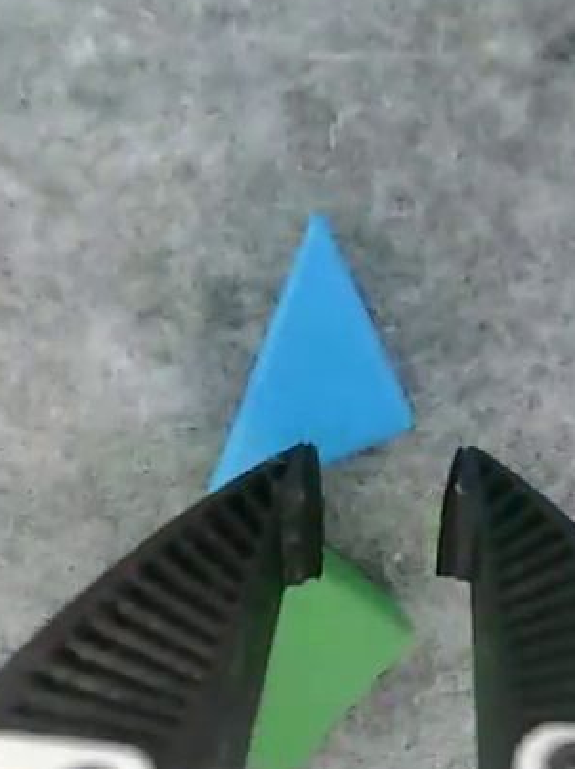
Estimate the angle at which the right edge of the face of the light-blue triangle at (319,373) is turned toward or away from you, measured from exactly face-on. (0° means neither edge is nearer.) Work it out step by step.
Normal (right, down, forward): x=-0.03, y=0.34, z=-0.94
Result: 0 degrees
